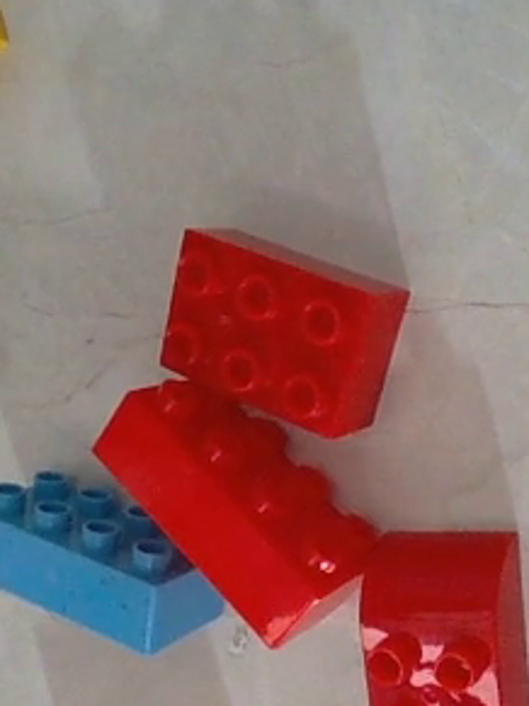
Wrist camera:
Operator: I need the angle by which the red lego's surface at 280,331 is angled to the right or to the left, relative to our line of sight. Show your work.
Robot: Normal (right, down, forward): (-0.50, 0.03, -0.86)
Result: 29 degrees left.
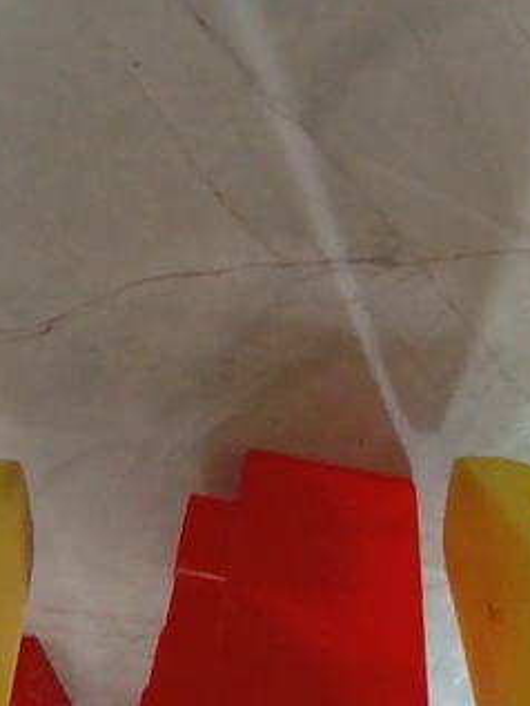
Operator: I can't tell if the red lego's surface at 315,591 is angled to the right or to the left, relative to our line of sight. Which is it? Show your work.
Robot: Normal (right, down, forward): (0.15, -0.75, -0.64)
Result: Right.
